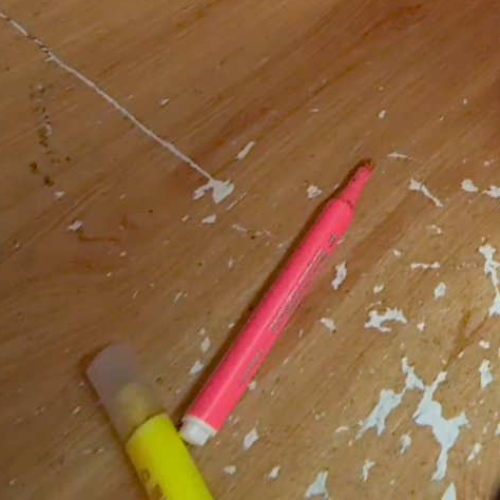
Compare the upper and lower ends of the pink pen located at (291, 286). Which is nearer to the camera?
Lower.
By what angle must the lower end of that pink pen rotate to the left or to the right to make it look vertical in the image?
Turn it 33° right.
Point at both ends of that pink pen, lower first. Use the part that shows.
(188, 443) and (373, 161)
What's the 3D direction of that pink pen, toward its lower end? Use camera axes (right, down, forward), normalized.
x=-0.55, y=0.80, z=-0.25
